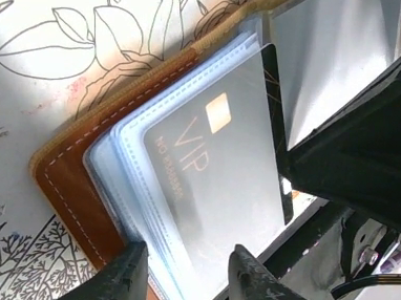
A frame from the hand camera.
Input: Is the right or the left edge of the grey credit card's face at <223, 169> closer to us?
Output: Left
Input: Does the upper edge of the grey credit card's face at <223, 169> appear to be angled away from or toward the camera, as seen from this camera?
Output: Toward
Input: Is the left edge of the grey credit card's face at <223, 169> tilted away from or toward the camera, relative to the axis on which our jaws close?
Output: Toward
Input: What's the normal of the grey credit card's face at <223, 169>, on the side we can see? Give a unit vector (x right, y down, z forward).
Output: x=0.69, y=0.32, z=-0.65
